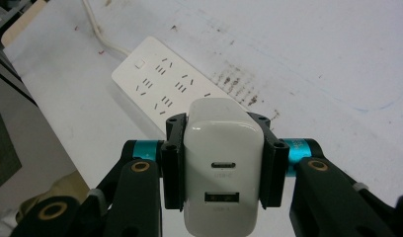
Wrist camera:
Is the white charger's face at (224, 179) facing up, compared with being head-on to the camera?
nope
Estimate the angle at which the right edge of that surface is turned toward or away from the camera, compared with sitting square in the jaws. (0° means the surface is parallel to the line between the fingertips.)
toward by 1 deg
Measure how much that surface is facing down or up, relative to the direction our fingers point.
up by 4 deg
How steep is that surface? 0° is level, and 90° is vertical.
35 deg
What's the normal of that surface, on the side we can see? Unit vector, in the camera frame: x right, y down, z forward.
(0.02, 0.24, -0.97)
